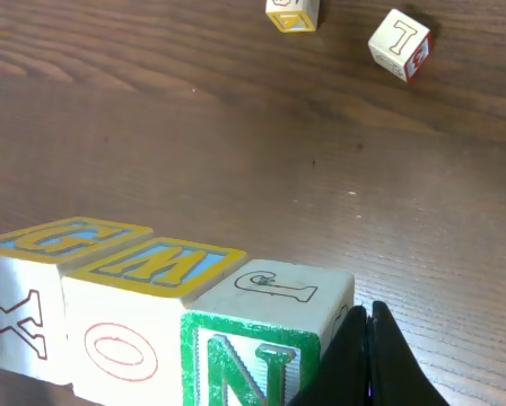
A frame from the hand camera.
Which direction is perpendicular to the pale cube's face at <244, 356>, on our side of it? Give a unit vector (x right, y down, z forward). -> x=-0.44, y=0.17, z=-0.88
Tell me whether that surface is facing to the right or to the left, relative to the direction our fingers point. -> left
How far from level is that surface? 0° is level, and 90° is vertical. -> 14 degrees
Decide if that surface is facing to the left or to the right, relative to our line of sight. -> left
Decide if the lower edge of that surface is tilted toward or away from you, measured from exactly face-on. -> away
